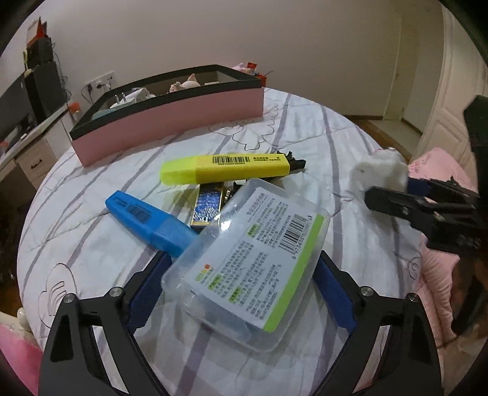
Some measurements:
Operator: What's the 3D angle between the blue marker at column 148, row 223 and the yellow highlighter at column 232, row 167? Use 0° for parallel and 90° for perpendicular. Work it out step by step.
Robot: Ends: left column 108, row 195; right column 190, row 248
Axis, right to left (right, down, forward): x=-0.89, y=-0.30, z=0.35
Other ends: right column 305, row 164; left column 159, row 174
Other axis, left to right: x=0.98, y=-0.09, z=0.16
Result: 38°
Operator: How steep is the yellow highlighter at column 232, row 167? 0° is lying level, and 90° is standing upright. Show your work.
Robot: Ends: right column 305, row 164; left column 159, row 174
Axis, left to right (right, down, forward): x=0.98, y=-0.09, z=0.16
Up: x=0.00, y=-0.68, z=-0.73
Result: 3°
